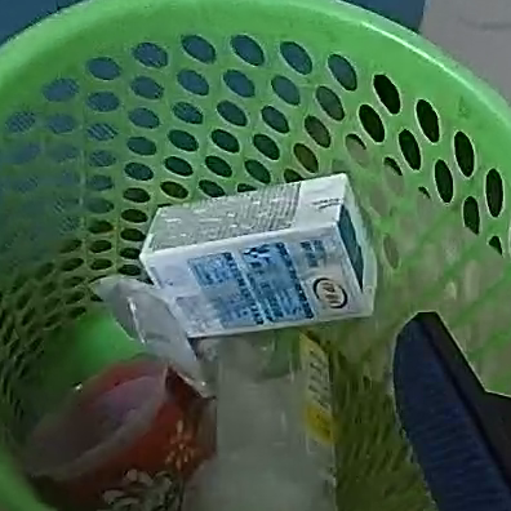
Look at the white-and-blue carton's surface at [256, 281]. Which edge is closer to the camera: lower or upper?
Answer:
The upper edge
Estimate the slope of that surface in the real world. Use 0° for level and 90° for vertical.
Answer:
75 degrees
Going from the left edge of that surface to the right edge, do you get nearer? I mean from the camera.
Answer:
Yes
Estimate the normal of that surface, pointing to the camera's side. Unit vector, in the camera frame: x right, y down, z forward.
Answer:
(-0.16, 0.64, -0.75)
